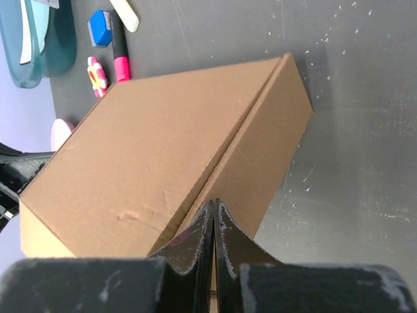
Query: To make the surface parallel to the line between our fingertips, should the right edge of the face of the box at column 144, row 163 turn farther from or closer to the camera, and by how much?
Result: Turn it 29 deg farther from the camera
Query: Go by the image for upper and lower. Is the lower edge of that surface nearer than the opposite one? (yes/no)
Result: Yes
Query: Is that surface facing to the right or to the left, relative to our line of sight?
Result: Left
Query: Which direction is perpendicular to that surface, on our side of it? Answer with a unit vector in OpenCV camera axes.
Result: x=-0.50, y=-0.62, z=-0.61
